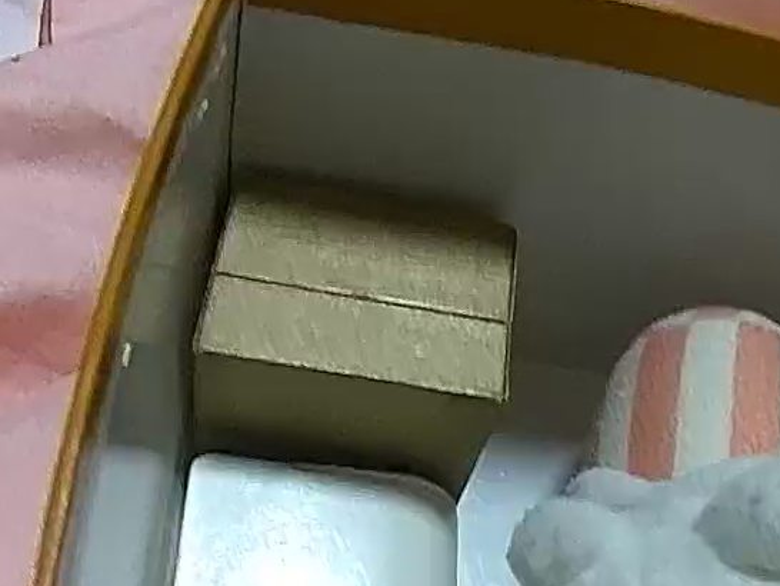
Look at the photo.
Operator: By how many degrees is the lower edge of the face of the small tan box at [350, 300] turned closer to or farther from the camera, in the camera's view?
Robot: Closer to the camera by 34°.
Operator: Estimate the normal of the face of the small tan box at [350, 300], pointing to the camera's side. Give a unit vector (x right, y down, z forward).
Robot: [0.17, -0.57, -0.81]
